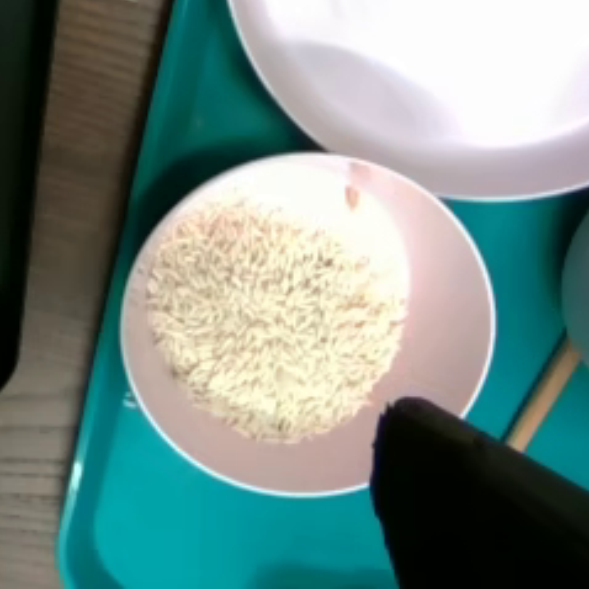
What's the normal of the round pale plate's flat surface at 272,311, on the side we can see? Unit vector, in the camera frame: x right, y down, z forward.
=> (0.25, 0.12, -0.96)
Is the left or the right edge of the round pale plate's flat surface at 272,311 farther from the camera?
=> right
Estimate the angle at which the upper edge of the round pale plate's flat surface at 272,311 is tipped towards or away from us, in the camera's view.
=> 8° towards
